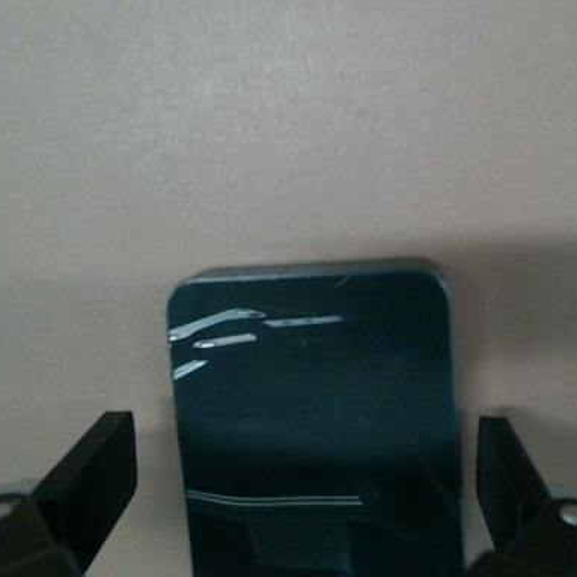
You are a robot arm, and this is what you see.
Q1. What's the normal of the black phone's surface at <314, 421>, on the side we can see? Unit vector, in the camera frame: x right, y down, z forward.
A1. x=-0.20, y=0.19, z=-0.96

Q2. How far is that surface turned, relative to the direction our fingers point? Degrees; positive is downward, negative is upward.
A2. -3

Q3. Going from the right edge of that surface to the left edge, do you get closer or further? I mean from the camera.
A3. further

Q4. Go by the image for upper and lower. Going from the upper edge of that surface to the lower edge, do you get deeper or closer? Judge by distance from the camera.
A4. deeper

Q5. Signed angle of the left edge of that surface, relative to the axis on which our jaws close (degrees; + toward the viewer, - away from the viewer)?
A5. -6

